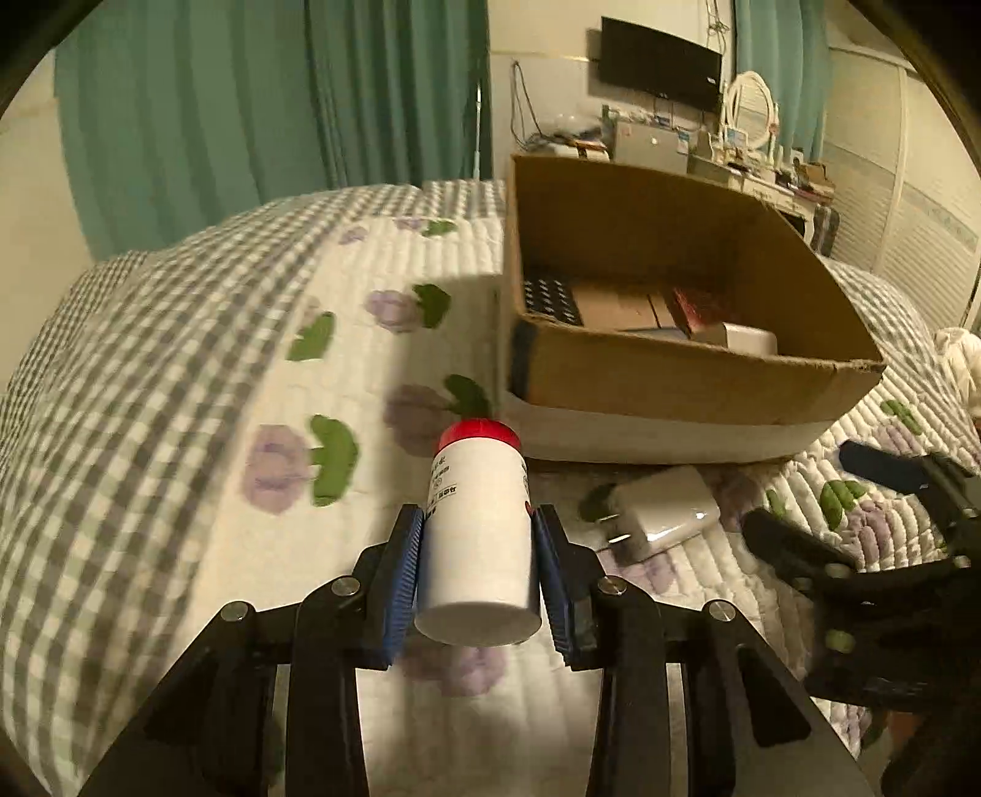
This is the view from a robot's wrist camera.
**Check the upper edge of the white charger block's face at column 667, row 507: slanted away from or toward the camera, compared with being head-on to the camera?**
Away

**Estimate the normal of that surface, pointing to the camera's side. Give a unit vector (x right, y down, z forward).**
[0.07, -0.63, -0.77]

